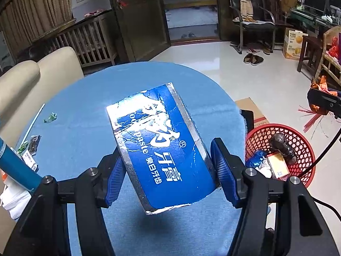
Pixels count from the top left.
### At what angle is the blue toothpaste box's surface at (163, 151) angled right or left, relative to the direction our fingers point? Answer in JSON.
{"direction": "none", "degrees": 0}

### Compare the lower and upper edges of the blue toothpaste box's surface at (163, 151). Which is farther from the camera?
Upper

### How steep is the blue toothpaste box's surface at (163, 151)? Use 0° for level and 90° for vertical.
24 degrees

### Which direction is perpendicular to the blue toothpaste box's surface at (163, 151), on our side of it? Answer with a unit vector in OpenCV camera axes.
x=0.02, y=-0.32, z=-0.95

